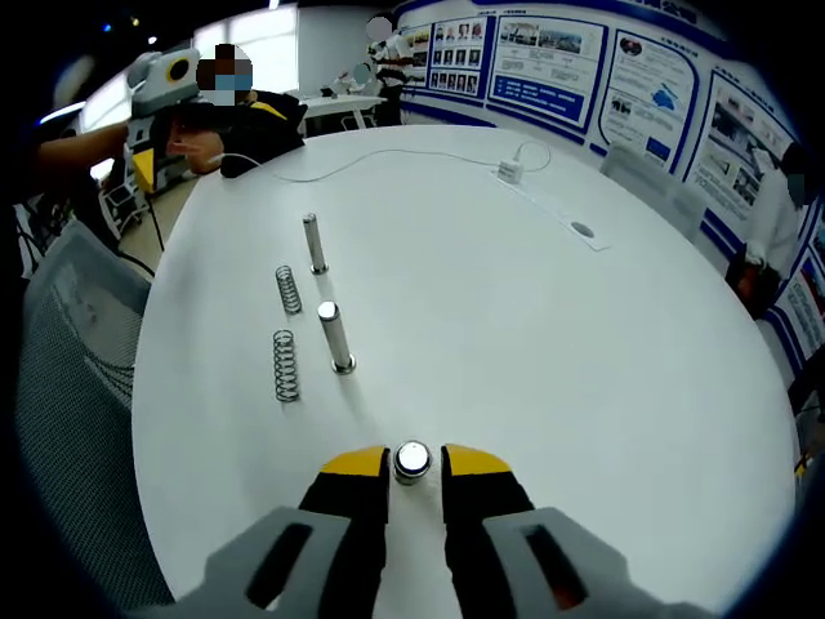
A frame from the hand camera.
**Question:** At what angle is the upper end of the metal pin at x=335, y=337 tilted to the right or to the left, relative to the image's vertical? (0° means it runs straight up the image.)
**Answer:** left by 17°

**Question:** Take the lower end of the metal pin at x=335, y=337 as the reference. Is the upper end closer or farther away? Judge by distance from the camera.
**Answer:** closer

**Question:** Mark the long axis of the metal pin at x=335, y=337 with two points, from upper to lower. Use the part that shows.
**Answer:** x=325, y=301 and x=347, y=373

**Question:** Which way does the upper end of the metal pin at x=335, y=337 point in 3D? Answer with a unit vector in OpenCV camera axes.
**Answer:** x=0.04, y=-0.66, z=-0.75

